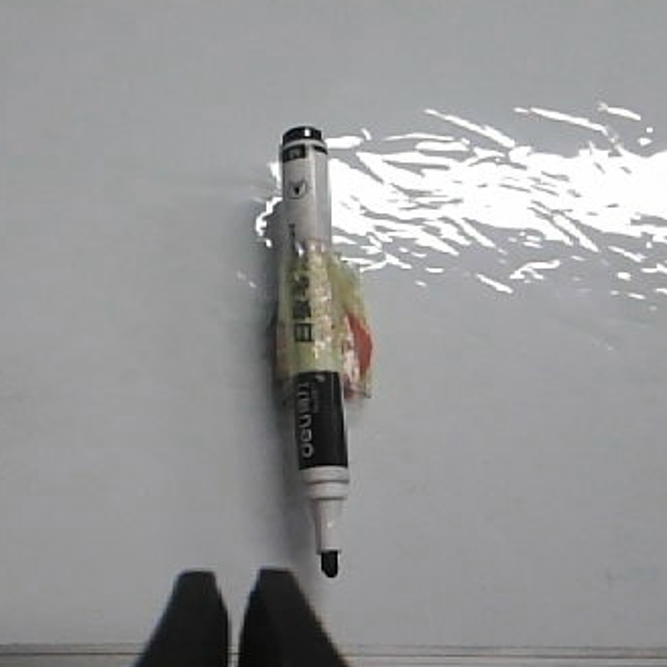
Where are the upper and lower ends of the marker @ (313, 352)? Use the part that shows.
(297, 127) and (330, 576)
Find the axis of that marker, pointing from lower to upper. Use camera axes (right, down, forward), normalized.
x=-0.08, y=-0.95, z=0.29
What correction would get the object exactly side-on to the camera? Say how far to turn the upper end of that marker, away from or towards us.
turn it 17 degrees towards us
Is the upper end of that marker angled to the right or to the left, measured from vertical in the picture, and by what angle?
4 degrees to the left
